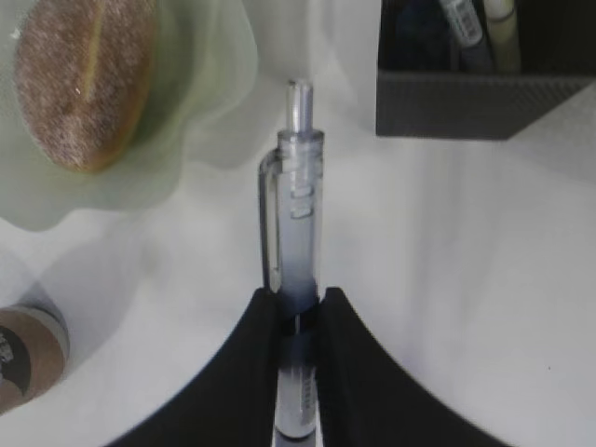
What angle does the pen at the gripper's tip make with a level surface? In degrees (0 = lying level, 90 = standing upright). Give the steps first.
Ends: upper column 289, row 81; lower column 299, row 445
Axis, lower to upper (right, down, forward): [-0.02, -0.94, -0.34]
Up: [-0.18, 0.00, -0.98]
Result: 19°
